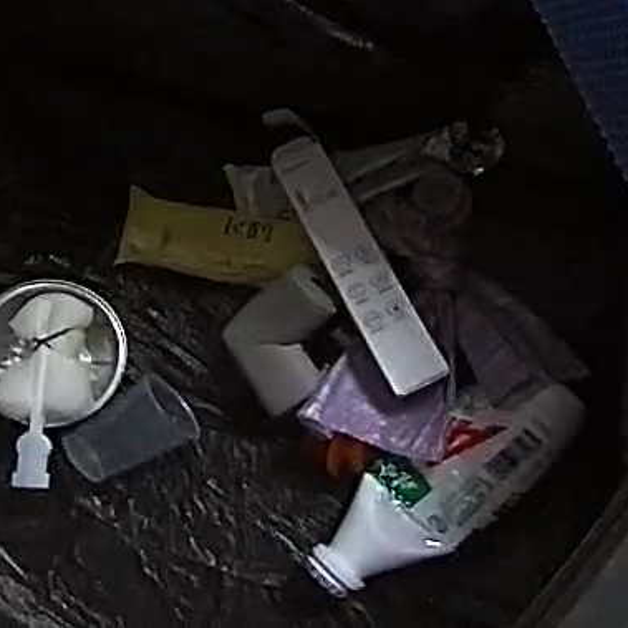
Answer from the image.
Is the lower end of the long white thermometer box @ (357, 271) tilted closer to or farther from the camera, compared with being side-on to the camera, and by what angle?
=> closer to the camera by 13 degrees
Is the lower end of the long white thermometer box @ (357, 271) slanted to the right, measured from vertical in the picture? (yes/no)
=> yes
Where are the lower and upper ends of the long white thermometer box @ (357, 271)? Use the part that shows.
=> (430, 397) and (286, 141)
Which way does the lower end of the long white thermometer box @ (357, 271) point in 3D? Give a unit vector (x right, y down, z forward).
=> [0.44, 0.88, -0.19]
